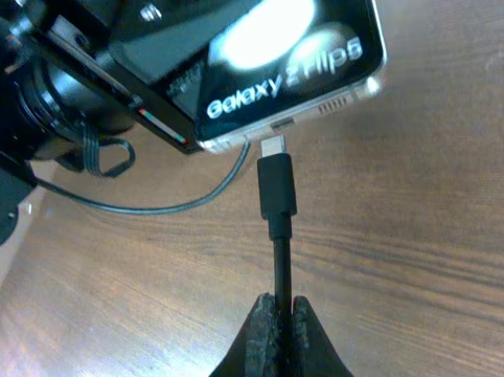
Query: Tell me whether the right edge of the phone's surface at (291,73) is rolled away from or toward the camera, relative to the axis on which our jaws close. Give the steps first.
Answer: Normal (right, down, forward): x=-0.56, y=-0.33, z=-0.76
Line between the fingertips: x=0.99, y=0.01, z=-0.11
Result: Toward the camera
